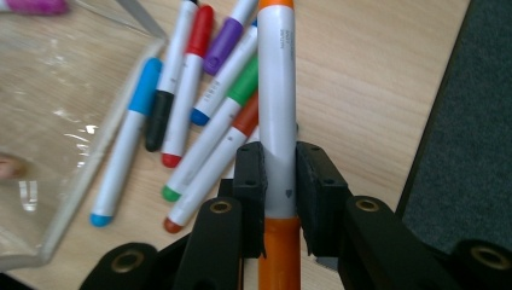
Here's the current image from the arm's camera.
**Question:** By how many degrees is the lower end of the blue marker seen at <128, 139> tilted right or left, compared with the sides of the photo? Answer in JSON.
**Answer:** {"direction": "left", "degrees": 19}

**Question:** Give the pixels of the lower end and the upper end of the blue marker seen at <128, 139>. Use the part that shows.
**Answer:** <98, 226> and <156, 58>

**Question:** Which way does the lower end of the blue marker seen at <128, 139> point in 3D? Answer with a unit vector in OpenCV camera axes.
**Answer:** [-0.28, 0.95, -0.10]

